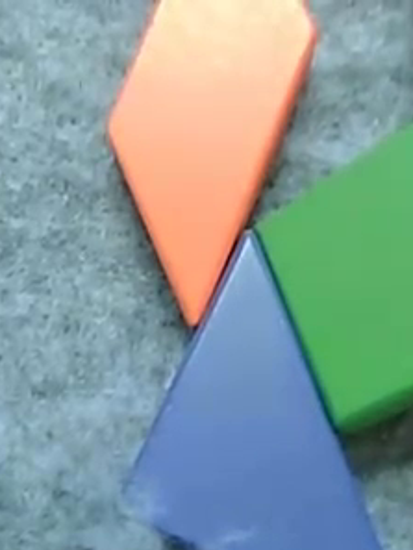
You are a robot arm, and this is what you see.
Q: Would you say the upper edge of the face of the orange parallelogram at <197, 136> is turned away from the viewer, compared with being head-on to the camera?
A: Yes.
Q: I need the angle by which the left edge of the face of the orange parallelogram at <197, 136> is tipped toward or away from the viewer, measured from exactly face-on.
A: 4 deg away from the viewer.
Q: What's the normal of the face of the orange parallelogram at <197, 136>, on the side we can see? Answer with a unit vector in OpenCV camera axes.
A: [-0.05, -0.24, -0.97]
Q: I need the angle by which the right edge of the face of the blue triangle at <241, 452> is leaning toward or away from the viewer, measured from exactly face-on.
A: 5 deg away from the viewer.
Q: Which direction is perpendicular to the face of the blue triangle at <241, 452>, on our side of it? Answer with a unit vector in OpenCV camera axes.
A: [0.04, -0.30, -0.95]
